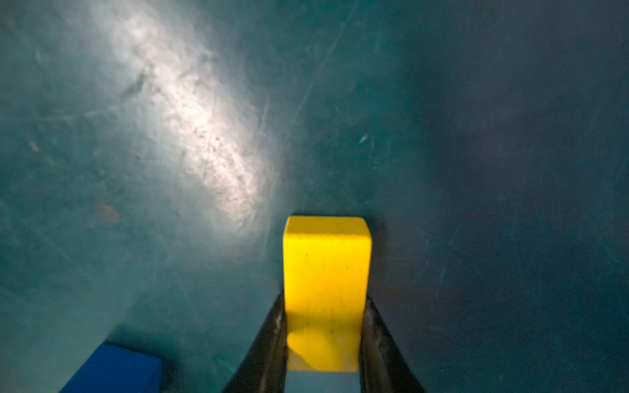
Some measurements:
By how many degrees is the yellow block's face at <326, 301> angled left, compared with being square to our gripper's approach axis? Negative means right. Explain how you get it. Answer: Normal (right, down, forward): (0.00, 0.33, -0.95)
Fingers: (0.00, -0.46, 0.89)
Result: 0
